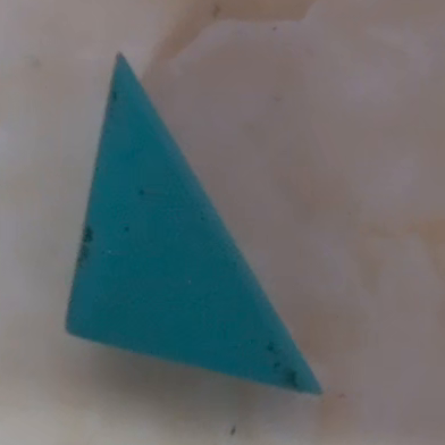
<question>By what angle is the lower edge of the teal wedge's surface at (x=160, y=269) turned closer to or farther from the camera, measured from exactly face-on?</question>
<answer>0 degrees</answer>
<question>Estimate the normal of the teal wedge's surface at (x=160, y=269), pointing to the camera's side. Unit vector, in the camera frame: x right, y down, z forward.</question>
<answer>(0.04, -0.05, -1.00)</answer>
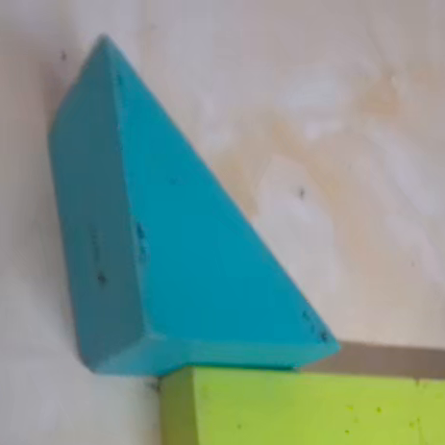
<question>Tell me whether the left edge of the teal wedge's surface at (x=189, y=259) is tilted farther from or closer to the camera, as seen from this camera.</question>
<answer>Closer</answer>
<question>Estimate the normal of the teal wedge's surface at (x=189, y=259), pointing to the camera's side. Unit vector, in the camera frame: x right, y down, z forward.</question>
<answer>(0.51, -0.34, -0.79)</answer>
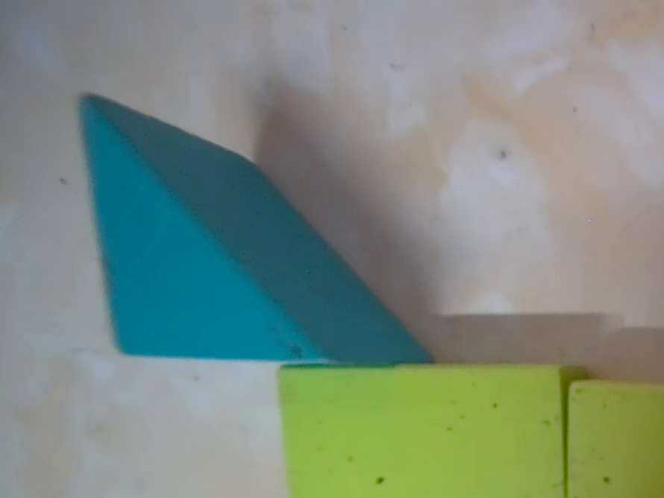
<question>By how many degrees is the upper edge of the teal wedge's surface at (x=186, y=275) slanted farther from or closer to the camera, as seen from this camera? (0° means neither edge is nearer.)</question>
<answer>5 degrees farther</answer>
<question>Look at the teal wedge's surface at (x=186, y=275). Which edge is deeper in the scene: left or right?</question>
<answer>Left</answer>
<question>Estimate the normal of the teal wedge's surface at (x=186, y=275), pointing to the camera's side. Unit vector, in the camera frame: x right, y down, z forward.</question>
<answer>(-0.65, -0.13, -0.75)</answer>
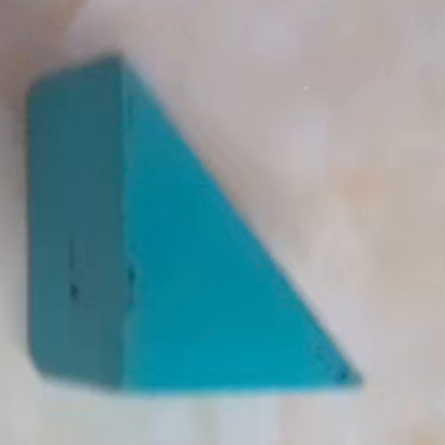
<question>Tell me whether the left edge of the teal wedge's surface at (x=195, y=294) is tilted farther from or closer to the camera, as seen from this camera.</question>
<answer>Closer</answer>
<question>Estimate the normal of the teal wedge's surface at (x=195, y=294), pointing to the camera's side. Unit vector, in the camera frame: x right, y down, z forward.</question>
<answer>(0.56, -0.03, -0.83)</answer>
